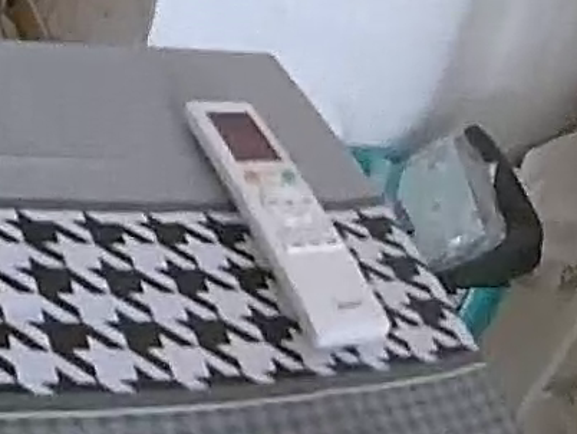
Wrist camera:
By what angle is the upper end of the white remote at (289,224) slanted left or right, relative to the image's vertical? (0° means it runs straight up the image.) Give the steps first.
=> Ends: upper (202,89); lower (365,363)
Result: 31 degrees left
